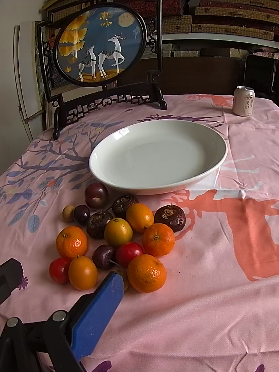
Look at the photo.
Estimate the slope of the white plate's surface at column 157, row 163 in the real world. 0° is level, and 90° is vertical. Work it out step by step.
Normal (right, down, forward): (-0.17, -0.76, -0.62)
Up: (-0.19, -0.77, -0.61)
Result: 2 degrees
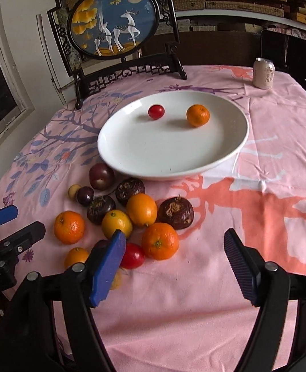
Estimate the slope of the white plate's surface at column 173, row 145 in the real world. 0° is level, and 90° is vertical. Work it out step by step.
Normal (right, down, forward): (-0.22, -0.60, -0.77)
Up: (-0.23, -0.60, -0.76)
Result: 1 degree
